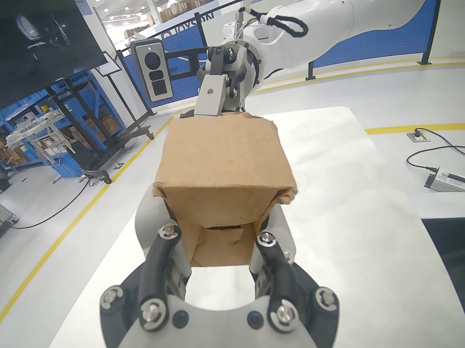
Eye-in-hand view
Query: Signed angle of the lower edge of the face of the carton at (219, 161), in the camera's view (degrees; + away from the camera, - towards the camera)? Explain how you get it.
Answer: Normal (right, down, forward): (0.05, -0.69, -0.72)
Result: -47
